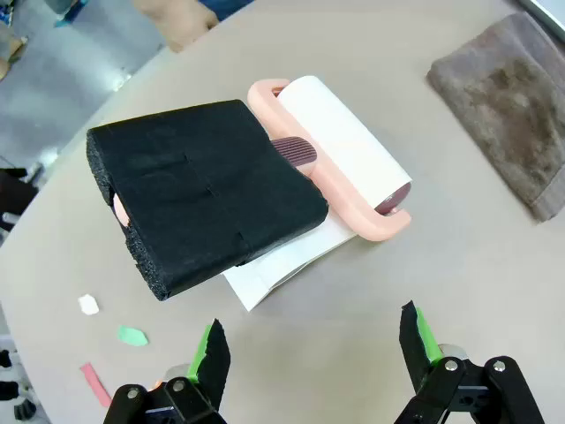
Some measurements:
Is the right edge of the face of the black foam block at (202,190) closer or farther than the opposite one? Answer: farther
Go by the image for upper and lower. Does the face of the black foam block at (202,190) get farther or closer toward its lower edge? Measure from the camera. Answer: closer
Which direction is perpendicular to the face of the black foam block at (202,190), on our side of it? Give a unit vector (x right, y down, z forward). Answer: [0.40, -0.52, -0.75]
